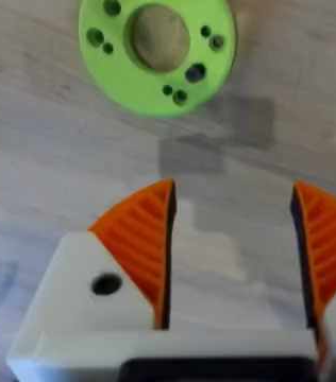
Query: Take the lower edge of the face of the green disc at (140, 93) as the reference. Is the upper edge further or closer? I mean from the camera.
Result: Closer.
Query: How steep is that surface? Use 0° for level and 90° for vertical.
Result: 2°.
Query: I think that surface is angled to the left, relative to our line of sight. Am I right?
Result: Yes.
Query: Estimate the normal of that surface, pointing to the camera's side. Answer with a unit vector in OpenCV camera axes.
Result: (-0.13, 0.43, -0.89)
